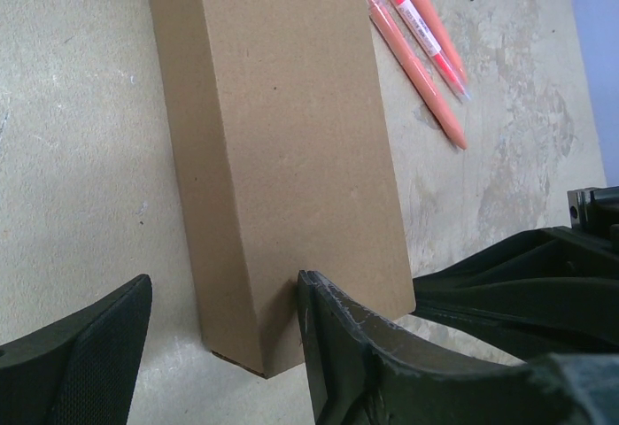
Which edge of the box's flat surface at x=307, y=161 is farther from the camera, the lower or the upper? the upper edge
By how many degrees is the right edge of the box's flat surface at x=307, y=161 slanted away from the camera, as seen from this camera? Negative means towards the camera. 39
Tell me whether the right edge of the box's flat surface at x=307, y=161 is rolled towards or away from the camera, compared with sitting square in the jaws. away from the camera
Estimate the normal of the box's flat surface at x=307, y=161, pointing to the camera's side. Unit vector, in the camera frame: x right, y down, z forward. [0.63, -0.09, -0.78]
